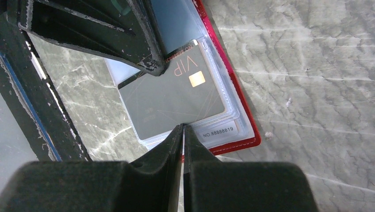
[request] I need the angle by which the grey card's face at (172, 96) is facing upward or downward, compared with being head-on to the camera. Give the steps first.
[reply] Normal (right, down, forward): (-0.39, 0.23, -0.89)
Result: down by 12 degrees
